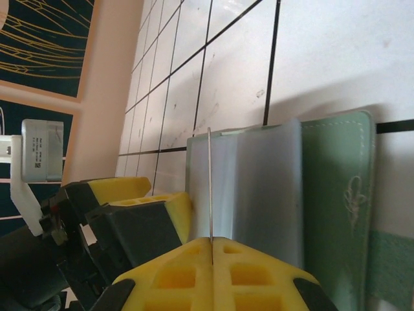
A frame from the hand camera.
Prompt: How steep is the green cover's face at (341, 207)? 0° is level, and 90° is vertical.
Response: 0°

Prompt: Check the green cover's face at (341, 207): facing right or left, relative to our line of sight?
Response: Left

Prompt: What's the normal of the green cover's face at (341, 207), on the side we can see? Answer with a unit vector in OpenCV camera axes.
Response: (-0.87, -0.15, -0.47)

